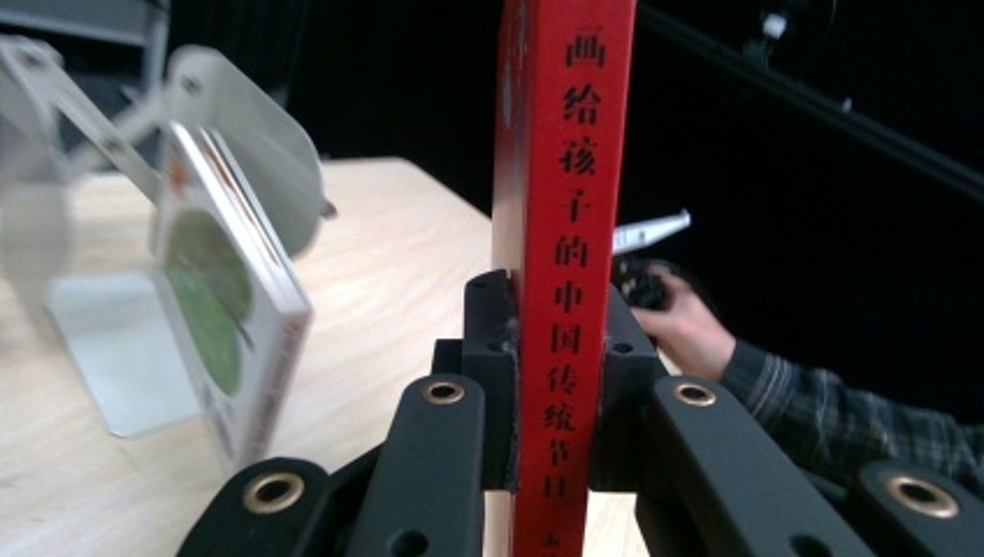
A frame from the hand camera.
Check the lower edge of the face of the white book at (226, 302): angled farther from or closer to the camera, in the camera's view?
Farther from the camera.
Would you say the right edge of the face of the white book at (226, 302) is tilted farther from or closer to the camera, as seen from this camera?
Closer to the camera.
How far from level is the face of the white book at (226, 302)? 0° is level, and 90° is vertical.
90 degrees.
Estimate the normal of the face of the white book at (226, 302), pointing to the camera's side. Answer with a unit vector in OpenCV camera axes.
x=-0.69, y=0.08, z=-0.72
